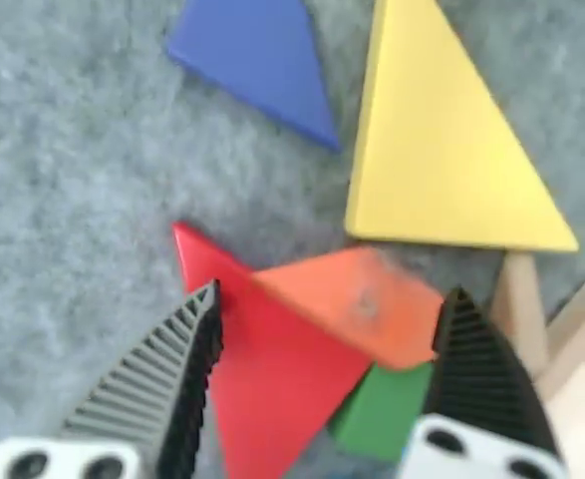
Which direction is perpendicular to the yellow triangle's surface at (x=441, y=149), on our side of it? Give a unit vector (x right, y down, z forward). x=0.23, y=0.20, z=-0.95
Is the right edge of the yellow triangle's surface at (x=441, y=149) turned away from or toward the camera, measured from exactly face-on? away from the camera
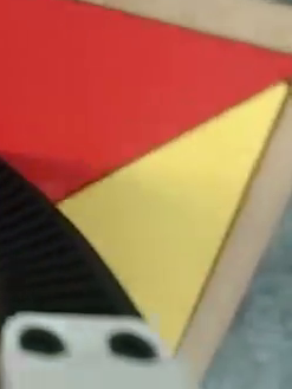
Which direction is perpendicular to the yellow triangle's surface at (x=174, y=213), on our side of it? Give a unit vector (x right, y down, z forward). x=0.39, y=0.41, z=-0.83
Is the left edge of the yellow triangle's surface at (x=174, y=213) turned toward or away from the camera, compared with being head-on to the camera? toward the camera
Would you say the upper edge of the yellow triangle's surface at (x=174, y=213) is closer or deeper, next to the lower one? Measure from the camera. closer
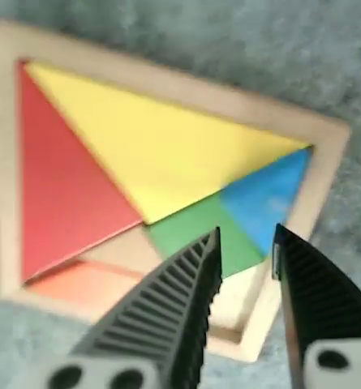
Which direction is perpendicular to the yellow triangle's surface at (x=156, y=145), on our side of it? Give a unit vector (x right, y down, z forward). x=-0.24, y=0.42, z=-0.87
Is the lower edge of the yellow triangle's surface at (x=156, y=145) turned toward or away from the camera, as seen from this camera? away from the camera
